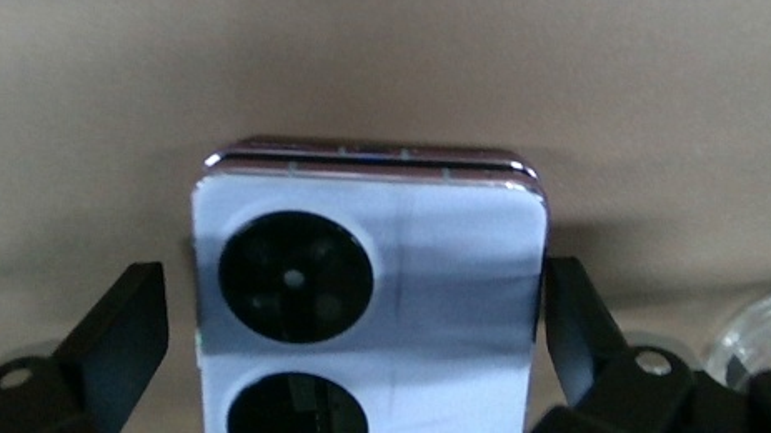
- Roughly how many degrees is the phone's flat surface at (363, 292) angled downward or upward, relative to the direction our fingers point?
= Down by 7°
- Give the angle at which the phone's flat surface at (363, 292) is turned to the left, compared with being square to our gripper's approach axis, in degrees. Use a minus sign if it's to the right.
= 1
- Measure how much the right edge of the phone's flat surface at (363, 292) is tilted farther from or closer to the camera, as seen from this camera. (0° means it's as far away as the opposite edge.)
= Closer by 4°
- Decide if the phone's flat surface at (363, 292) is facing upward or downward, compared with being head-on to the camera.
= Down
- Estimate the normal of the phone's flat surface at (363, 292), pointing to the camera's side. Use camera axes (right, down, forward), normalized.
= [-0.03, 0.50, -0.87]
